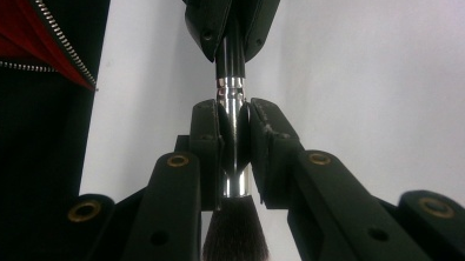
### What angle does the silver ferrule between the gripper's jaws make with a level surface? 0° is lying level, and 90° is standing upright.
10 degrees

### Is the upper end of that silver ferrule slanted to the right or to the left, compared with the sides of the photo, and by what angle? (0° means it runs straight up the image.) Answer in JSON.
{"direction": "none", "degrees": 0}

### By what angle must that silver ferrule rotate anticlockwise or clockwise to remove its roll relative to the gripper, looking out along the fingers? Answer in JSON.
{"turn": "clockwise", "degrees": 1}

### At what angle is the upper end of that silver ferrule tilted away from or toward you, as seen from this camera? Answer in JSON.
{"direction": "toward", "degrees": 4}

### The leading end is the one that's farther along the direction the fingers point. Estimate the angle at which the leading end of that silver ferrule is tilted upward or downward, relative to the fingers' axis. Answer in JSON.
{"direction": "up", "degrees": 74}

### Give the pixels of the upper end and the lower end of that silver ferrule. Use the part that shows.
232,77 and 233,197

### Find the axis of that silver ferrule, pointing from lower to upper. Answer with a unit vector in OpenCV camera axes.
x=-0.01, y=-1.00, z=-0.04

